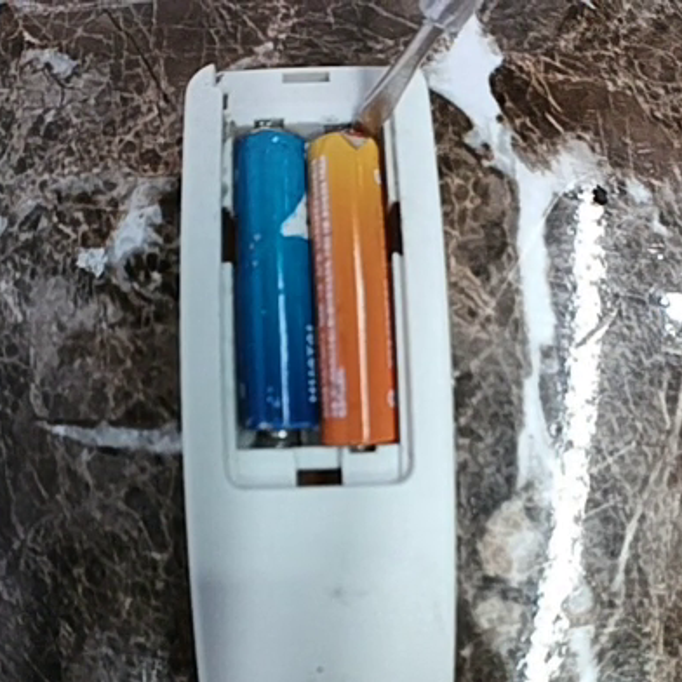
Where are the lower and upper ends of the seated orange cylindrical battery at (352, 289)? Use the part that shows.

(360, 446) and (342, 132)

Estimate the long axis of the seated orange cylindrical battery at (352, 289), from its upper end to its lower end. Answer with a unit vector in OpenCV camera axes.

x=0.05, y=0.99, z=-0.13

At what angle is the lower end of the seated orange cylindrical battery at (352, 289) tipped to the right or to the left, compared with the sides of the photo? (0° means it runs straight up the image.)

to the right by 3 deg

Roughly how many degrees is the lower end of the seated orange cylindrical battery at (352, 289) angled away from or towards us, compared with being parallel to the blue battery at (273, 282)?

0 deg

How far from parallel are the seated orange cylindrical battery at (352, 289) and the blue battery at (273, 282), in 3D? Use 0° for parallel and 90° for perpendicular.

0 deg

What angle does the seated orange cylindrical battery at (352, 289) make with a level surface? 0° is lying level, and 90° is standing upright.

0 deg

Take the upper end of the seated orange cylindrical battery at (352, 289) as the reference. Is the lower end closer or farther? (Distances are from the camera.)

closer

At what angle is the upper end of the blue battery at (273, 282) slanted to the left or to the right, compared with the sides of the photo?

to the left by 2 deg

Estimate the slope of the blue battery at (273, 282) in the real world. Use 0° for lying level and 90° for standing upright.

0 deg

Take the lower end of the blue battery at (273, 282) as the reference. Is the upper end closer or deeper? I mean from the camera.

deeper

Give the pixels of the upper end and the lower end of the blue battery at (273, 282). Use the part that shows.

(269, 129) and (279, 435)

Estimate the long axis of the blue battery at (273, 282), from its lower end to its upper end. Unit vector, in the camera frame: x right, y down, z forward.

x=-0.04, y=-0.99, z=0.13

